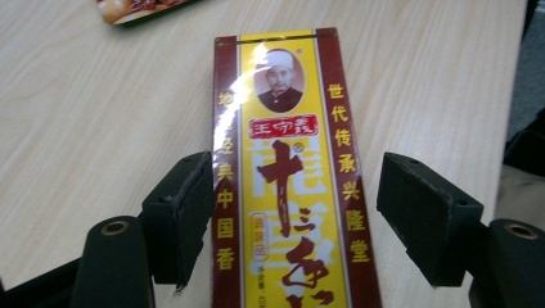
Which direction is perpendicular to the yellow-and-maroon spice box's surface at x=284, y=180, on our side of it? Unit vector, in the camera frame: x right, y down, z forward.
[-0.06, -0.32, -0.95]

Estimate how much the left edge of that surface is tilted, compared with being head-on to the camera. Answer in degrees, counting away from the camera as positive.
1

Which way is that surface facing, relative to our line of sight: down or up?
up

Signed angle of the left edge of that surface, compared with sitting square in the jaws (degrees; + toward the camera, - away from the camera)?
-3

